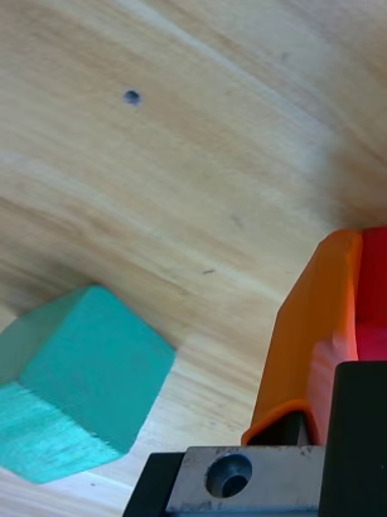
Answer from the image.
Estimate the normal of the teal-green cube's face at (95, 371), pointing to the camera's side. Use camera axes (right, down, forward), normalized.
(0.68, -0.35, -0.65)
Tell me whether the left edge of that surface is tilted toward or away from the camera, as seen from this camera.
toward
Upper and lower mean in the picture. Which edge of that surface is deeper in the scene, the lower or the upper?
upper
